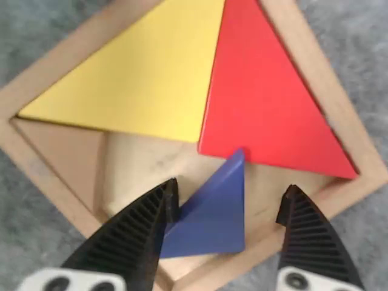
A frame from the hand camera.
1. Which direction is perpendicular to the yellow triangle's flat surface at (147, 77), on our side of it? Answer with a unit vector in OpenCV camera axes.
(0.05, 0.22, -0.98)
